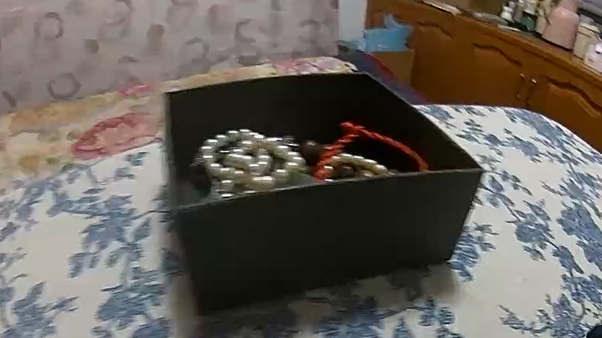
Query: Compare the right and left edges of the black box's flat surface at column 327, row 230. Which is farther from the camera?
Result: the right edge
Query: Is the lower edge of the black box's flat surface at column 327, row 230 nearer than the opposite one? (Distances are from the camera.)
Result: no
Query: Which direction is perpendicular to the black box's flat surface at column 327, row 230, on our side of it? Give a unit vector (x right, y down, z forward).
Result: [0.29, 0.51, -0.81]
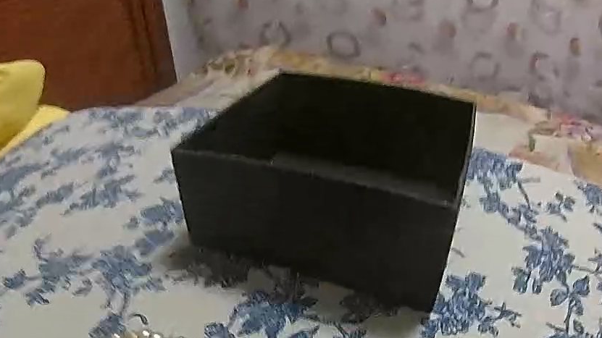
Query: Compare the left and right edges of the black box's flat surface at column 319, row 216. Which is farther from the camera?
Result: the left edge
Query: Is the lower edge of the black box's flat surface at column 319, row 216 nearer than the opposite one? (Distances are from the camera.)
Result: no
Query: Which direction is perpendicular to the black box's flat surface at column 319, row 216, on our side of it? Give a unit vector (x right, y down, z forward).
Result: [-0.40, 0.47, -0.79]
